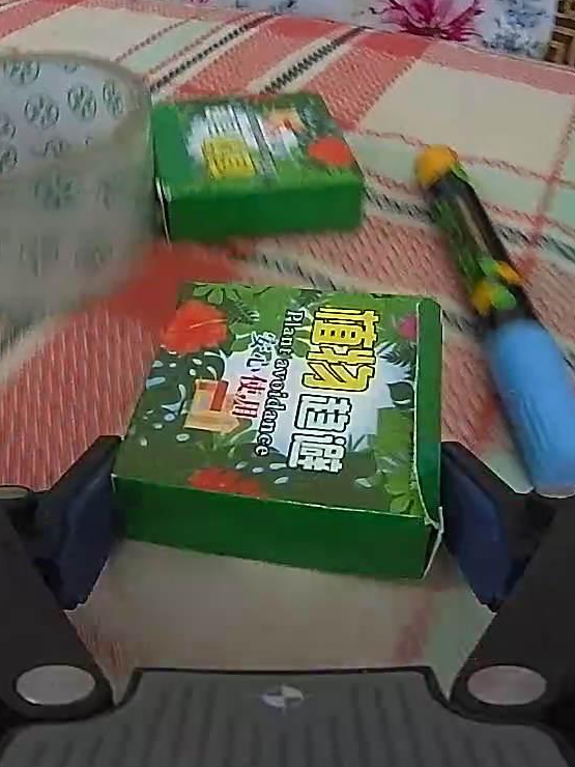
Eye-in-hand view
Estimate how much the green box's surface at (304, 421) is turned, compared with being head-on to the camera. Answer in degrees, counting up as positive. 39
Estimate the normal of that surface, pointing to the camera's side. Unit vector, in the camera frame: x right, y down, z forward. x=-0.04, y=-0.67, z=-0.74
